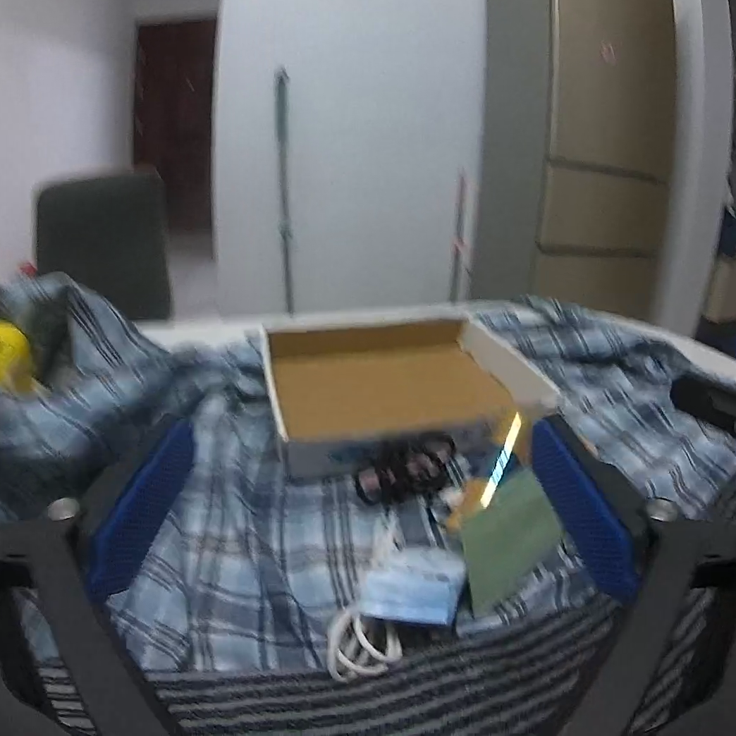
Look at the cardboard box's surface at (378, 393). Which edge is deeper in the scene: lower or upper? Upper
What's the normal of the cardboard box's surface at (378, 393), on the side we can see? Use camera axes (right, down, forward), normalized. x=0.07, y=-0.86, z=-0.51
